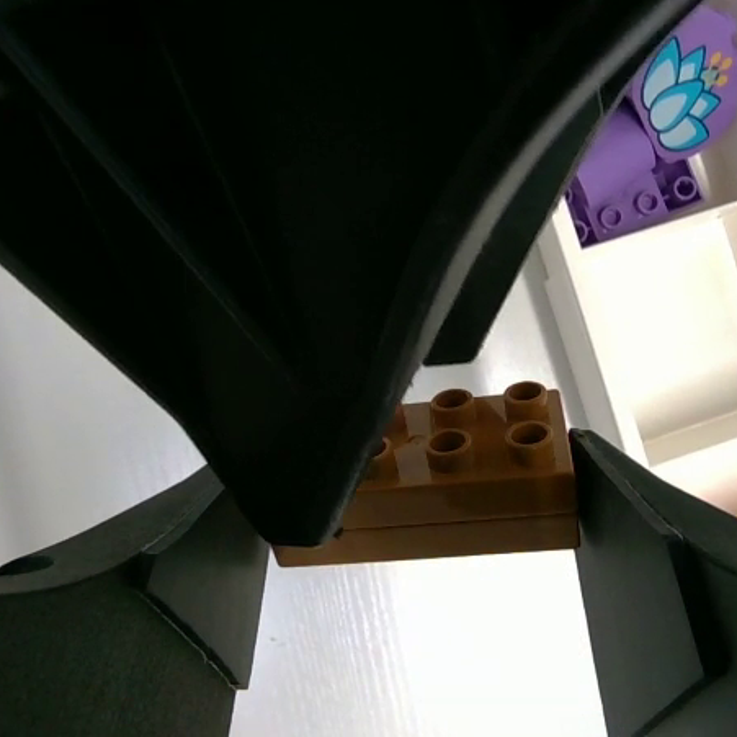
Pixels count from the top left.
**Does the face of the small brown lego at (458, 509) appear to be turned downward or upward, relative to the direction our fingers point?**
up

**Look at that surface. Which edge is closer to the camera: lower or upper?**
upper

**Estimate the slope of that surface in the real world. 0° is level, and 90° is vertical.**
29 degrees

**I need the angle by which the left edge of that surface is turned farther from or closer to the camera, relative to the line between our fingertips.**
4 degrees farther

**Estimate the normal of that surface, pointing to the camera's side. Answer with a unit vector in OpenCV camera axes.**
x=-0.14, y=0.49, z=-0.86

